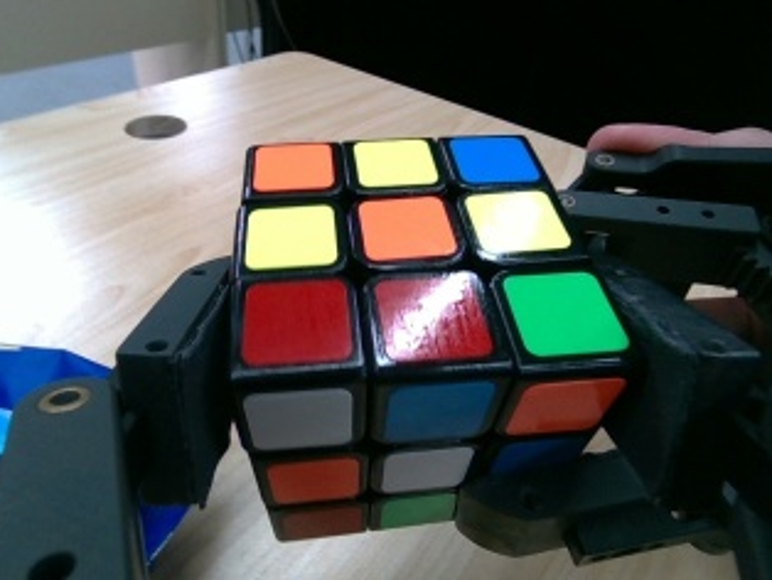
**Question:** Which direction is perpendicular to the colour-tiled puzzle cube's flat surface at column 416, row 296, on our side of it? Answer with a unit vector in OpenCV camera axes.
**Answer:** (0.07, -0.64, -0.76)

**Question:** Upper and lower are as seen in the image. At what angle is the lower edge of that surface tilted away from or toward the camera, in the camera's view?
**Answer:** 40 degrees toward.

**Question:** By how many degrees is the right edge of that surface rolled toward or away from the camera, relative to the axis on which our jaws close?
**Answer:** 1 degree away.

